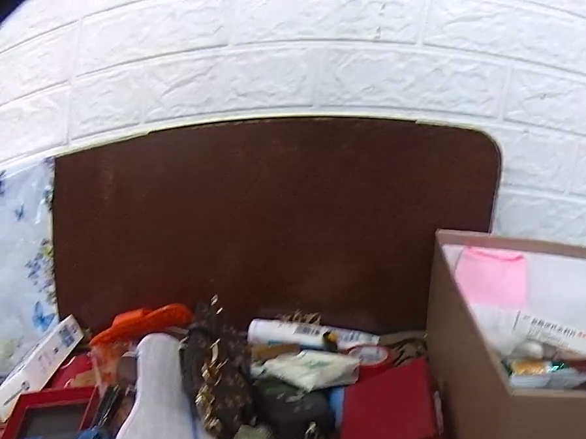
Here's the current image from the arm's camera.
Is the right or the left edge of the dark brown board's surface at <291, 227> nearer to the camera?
right
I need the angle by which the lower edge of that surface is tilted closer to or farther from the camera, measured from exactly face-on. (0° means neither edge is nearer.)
farther by 10°
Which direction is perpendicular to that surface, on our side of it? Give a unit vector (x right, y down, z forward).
(-0.14, 0.16, -0.98)
